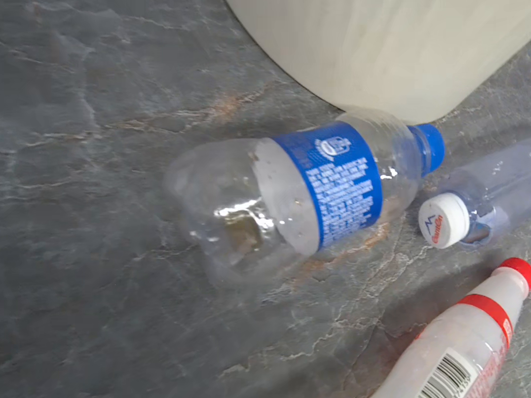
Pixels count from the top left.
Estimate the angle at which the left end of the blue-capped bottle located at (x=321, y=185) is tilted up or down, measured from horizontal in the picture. 20 degrees down
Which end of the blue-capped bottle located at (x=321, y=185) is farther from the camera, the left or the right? the right end
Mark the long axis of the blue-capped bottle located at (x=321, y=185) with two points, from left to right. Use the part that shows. (x=187, y=233) and (x=443, y=142)
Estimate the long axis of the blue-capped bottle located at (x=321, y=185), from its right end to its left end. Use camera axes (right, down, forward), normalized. (-0.89, 0.34, -0.30)
